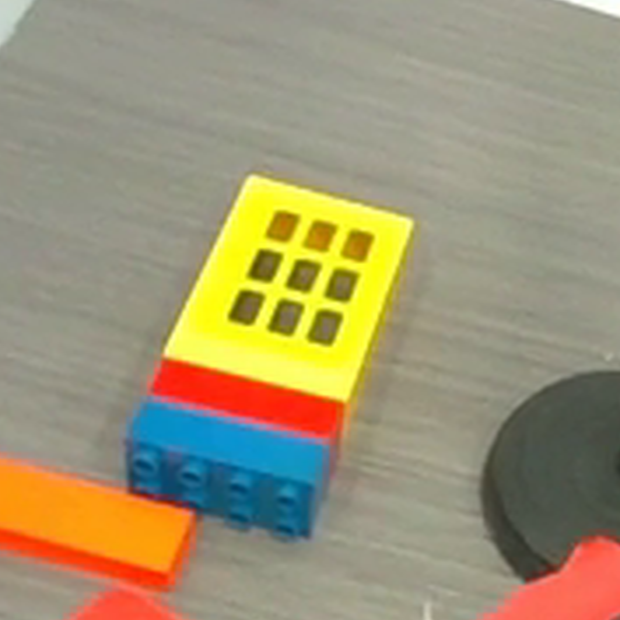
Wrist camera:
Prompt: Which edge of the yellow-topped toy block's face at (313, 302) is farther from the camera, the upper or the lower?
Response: upper

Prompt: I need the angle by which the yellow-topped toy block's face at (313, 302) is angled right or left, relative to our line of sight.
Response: right by 3 degrees

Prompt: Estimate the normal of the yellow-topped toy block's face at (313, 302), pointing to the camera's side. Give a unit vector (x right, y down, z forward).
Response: (0.04, -0.68, -0.73)

